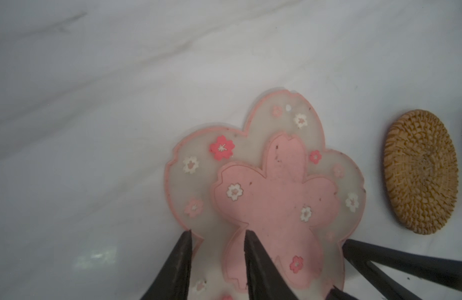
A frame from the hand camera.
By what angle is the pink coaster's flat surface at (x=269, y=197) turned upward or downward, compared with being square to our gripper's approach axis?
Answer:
Up by 30°
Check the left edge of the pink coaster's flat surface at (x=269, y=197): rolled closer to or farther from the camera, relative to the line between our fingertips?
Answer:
Closer
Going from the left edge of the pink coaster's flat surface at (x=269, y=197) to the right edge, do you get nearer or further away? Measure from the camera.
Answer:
Further away
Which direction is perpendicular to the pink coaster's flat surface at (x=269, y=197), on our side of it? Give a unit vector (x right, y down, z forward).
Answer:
[0.33, -0.04, -0.94]
